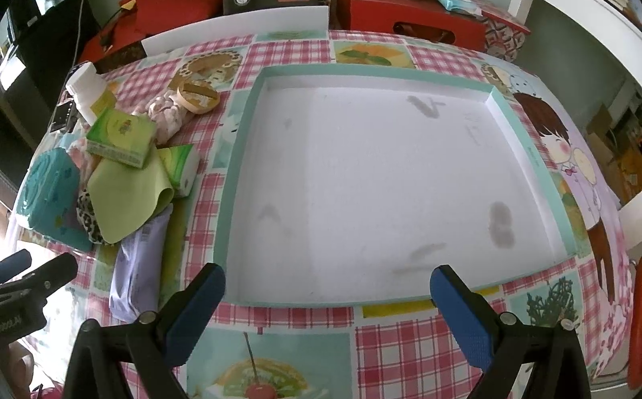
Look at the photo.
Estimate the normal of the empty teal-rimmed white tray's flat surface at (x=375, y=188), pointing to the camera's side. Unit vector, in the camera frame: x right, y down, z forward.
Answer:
[0.00, -0.49, -0.87]
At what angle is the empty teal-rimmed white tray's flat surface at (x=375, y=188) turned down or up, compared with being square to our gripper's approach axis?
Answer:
45 degrees up
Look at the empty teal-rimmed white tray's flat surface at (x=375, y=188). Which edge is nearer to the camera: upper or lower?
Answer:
lower
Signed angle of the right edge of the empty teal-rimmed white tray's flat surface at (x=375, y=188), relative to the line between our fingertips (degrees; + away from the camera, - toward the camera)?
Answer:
0
